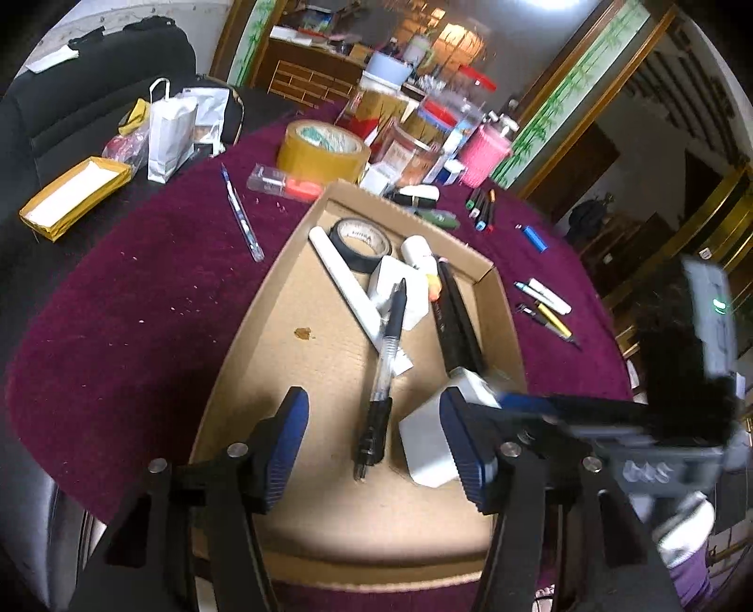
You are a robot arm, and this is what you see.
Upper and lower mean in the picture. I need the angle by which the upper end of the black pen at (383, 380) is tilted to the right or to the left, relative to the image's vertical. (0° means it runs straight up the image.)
10° right

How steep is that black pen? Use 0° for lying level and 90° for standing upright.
8°

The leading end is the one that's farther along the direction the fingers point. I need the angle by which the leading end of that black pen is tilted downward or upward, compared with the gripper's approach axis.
42° up

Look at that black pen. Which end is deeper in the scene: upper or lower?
Upper

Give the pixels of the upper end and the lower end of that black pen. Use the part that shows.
(401, 278) and (364, 481)

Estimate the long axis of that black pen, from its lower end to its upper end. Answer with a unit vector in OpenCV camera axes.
x=0.18, y=-0.81, z=0.56

